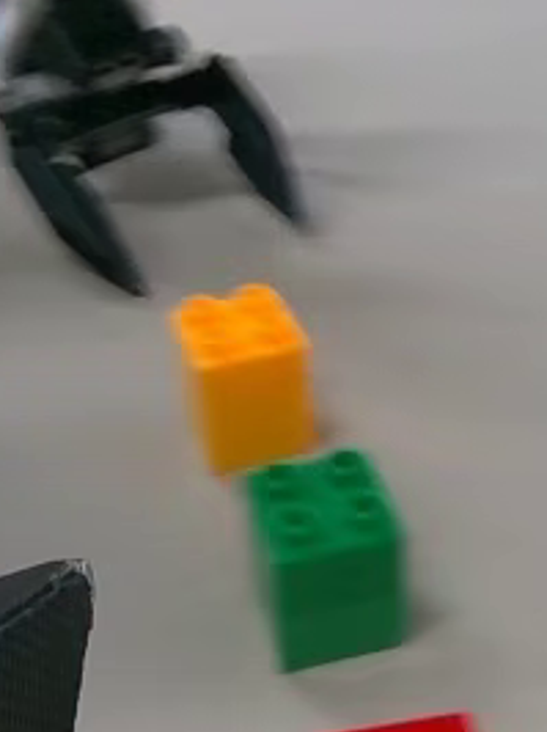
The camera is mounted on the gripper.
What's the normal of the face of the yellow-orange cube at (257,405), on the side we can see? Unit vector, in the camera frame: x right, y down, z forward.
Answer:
[0.27, 0.48, -0.84]
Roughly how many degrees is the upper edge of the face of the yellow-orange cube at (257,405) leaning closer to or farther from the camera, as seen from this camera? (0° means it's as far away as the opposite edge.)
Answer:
32 degrees closer
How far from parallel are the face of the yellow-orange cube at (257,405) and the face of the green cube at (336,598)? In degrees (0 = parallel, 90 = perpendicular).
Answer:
4 degrees
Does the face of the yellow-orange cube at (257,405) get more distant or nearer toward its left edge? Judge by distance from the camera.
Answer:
Nearer
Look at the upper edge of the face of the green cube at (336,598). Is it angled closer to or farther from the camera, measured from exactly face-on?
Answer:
Closer
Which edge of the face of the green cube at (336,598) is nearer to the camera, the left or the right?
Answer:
Left
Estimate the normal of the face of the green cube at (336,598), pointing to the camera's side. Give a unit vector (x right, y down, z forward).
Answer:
[0.23, 0.53, -0.82]
